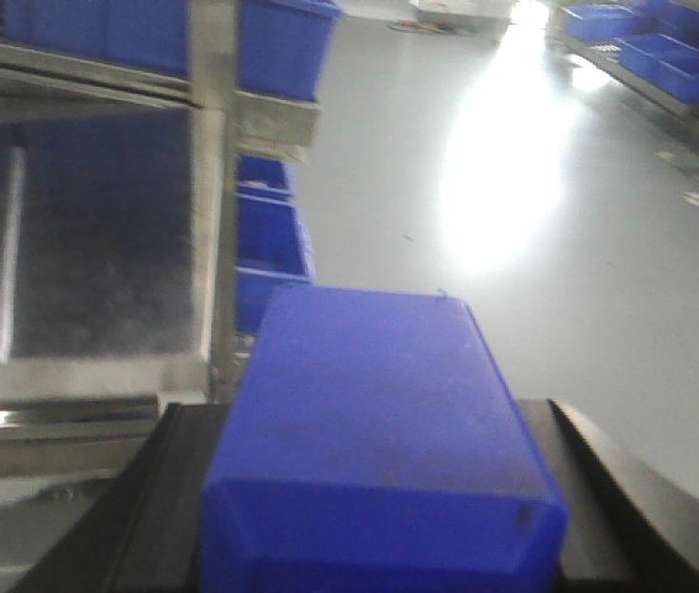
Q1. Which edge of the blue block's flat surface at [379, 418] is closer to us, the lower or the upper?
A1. the lower edge

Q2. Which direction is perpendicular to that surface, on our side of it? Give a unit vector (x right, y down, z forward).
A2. (0.05, -0.92, -0.40)

